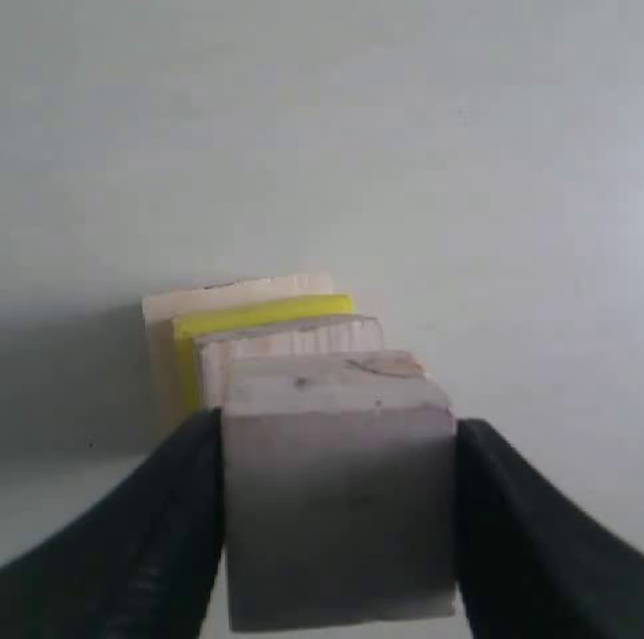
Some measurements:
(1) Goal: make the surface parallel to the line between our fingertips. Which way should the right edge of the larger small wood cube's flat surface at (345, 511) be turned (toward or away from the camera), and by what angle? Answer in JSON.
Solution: {"turn": "toward", "degrees": 4}
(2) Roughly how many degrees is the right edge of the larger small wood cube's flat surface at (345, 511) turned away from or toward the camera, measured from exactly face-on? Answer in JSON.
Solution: {"direction": "away", "degrees": 5}
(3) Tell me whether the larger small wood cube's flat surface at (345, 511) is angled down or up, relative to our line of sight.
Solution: Down
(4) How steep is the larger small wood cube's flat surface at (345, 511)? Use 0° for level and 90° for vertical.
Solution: 11 degrees
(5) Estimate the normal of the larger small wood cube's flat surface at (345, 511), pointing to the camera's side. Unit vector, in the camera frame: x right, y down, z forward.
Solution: (0.05, 0.13, -0.99)
